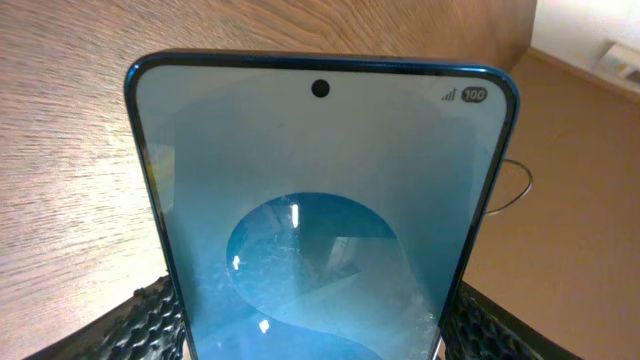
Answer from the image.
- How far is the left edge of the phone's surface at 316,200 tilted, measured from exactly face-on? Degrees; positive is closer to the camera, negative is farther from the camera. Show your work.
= Normal (right, down, forward): (-0.02, 0.44, -0.90)
Result: -2
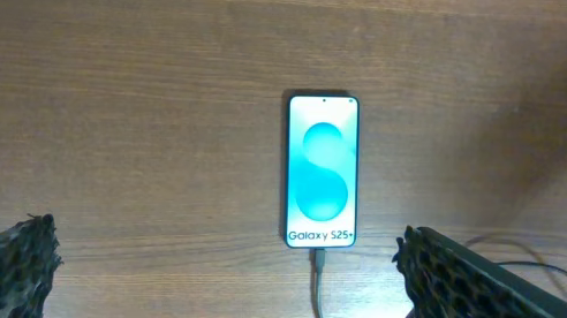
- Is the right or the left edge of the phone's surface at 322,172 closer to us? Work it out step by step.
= Normal (right, down, forward): (0.20, 0.13, -0.97)
Result: Left
